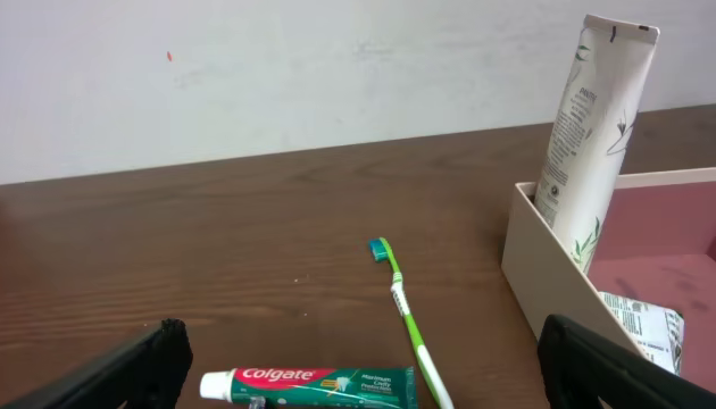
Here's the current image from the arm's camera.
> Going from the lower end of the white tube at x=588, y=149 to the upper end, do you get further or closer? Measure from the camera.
Closer.
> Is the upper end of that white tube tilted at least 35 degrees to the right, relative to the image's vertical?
No.
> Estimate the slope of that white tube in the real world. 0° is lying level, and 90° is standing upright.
77 degrees.
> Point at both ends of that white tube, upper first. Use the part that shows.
x=619, y=13 and x=560, y=266
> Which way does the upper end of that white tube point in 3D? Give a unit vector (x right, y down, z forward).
[0.01, -0.93, -0.36]
